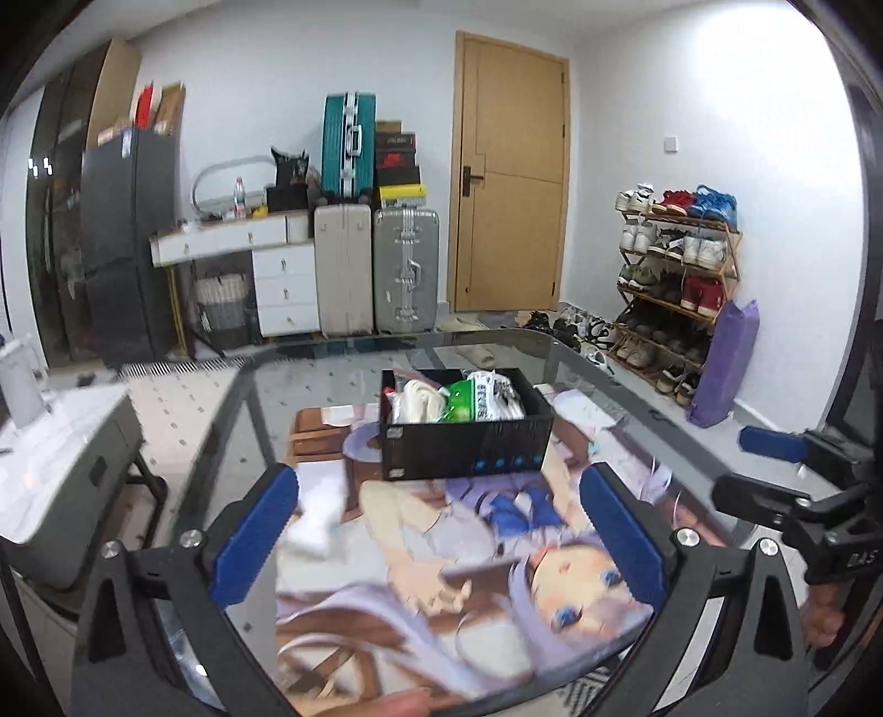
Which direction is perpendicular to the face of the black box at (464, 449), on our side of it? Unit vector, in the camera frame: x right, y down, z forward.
x=0.13, y=0.40, z=-0.91
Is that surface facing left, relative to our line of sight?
no
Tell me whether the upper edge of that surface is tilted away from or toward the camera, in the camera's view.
toward
